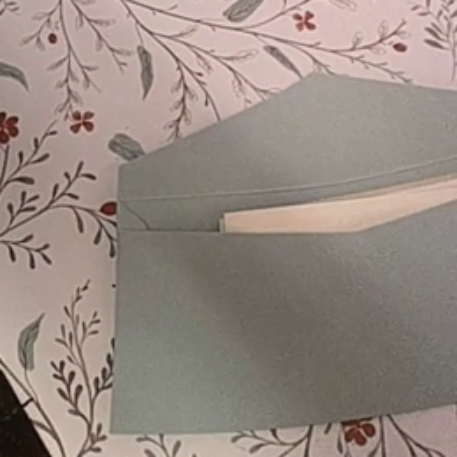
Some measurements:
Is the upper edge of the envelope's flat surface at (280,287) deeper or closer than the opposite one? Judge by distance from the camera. Deeper
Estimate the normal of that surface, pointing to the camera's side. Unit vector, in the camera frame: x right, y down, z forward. [0.02, -0.31, -0.95]
